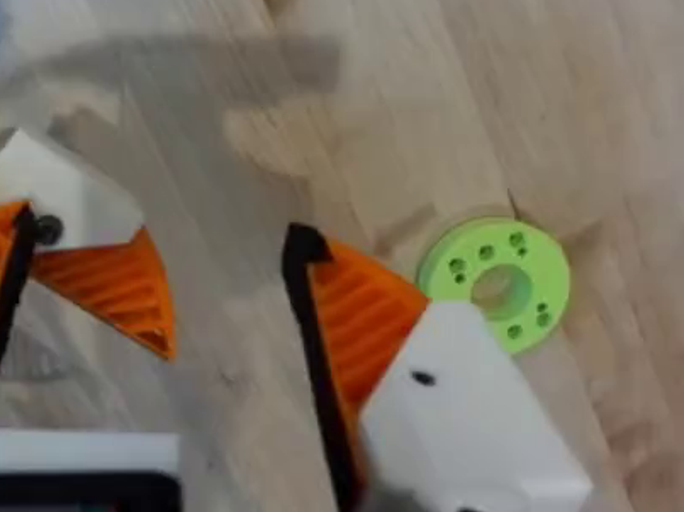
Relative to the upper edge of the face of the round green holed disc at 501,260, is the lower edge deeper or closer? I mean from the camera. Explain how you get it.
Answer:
Normal (right, down, forward): x=0.30, y=0.29, z=-0.91
Result: deeper
